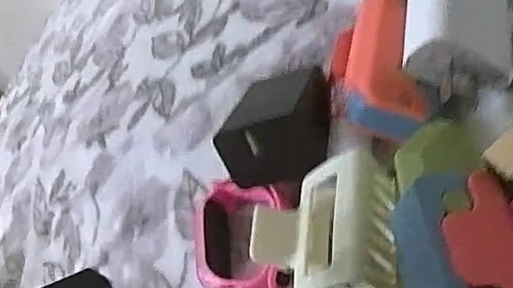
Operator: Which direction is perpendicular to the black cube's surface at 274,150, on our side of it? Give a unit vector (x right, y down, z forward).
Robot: x=-0.32, y=0.46, z=-0.83
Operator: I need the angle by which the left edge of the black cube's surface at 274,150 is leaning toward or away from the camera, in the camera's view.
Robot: 19° away
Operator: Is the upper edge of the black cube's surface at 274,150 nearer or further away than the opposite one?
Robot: nearer
